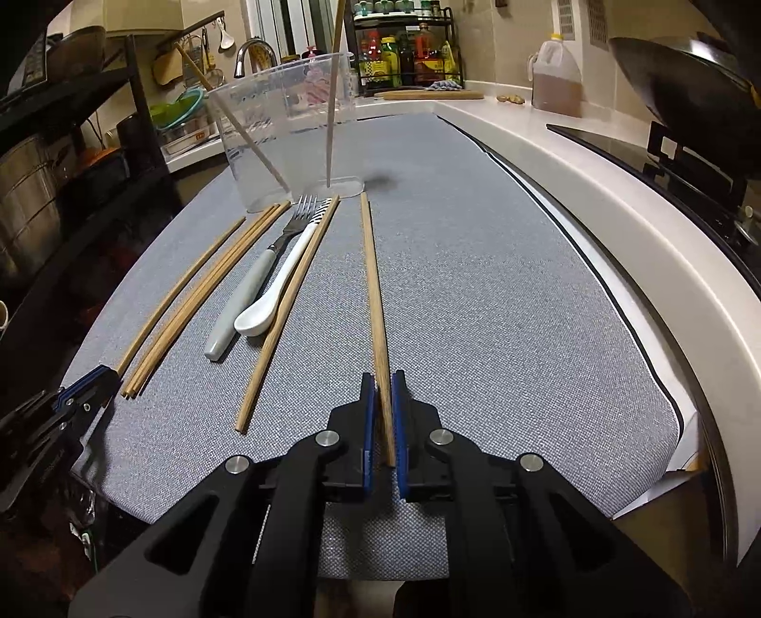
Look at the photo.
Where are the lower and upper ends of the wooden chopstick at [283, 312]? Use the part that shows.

[239, 432] and [338, 196]

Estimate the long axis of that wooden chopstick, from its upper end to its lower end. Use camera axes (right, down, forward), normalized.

(-0.09, 0.71, -0.69)

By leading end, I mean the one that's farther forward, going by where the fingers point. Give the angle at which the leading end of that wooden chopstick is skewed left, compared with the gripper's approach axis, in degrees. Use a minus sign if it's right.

-6

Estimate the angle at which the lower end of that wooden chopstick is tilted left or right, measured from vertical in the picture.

Left by 23°

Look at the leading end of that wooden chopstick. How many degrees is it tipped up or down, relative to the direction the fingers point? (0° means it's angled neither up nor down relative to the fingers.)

Up by 31°

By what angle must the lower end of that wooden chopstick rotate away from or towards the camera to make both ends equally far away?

Turn it away from the camera by 48°

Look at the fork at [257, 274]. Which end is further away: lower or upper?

Upper

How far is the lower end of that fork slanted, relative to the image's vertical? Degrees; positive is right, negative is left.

-35

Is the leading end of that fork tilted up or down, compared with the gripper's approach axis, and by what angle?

Up by 28°

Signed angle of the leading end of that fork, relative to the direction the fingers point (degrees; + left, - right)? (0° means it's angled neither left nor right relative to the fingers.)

-8

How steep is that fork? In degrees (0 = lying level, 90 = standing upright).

4°

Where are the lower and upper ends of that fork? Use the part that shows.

[206, 357] and [317, 197]

